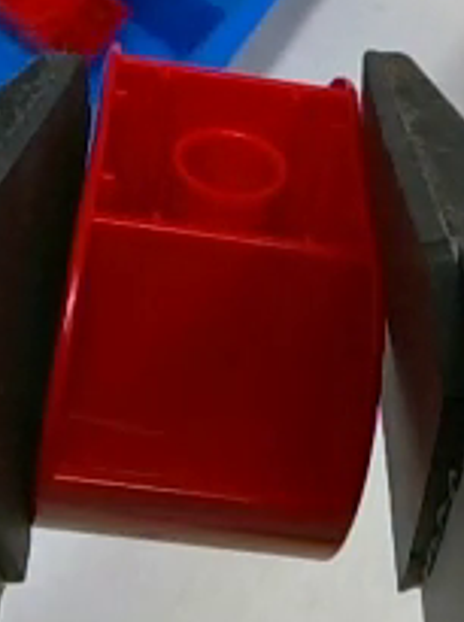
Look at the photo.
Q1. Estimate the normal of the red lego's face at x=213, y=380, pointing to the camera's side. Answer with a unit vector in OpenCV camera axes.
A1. x=0.04, y=0.09, z=-1.00

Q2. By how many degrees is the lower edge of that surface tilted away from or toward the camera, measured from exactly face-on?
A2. 8 degrees away

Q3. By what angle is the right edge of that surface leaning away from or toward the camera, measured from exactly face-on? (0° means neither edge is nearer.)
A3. 1 degree away

